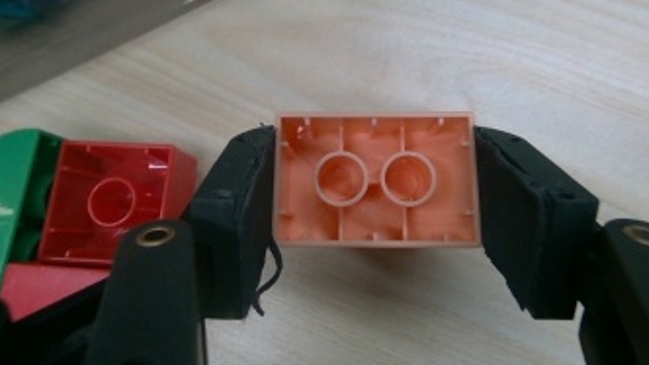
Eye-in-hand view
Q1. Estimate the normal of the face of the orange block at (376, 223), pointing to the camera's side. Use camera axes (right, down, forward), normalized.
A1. (-0.04, -0.16, -0.99)

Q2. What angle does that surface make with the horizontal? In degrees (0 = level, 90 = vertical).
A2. 2°.

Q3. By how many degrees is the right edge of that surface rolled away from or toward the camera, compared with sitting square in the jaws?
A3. Toward by 1°.

